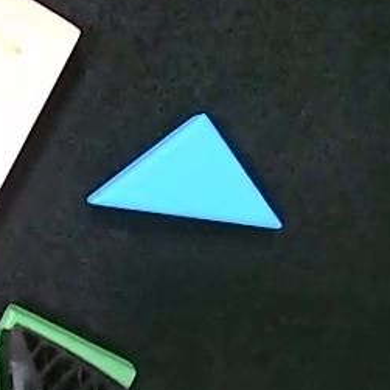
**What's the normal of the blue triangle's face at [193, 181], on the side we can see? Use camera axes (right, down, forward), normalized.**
[0.26, 0.07, -0.96]

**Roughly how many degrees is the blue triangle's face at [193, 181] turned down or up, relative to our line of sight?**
Down by 3°.

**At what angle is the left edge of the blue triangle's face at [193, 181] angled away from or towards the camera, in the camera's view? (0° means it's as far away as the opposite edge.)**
Towards the camera by 15°.

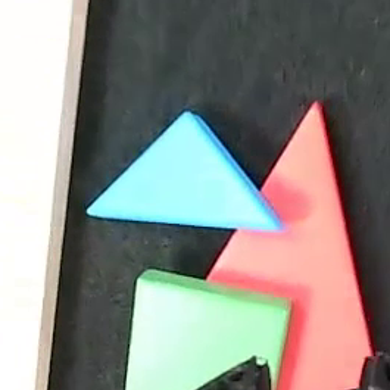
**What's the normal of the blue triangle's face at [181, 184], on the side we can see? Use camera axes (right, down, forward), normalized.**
[-0.29, 0.21, -0.93]

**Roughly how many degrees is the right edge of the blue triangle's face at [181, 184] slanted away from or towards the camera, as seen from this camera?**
Towards the camera by 18°.

